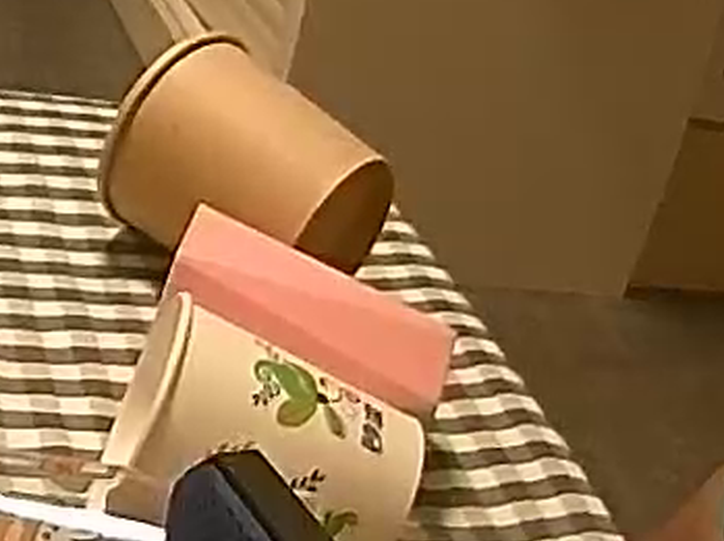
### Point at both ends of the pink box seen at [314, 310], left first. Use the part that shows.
[180, 240] and [447, 380]

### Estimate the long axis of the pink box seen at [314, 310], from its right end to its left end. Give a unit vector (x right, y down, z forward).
x=-0.89, y=-0.45, z=-0.08

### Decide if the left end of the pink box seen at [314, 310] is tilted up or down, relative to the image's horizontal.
up

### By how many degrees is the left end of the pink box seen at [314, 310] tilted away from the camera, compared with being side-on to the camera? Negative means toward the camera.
-4

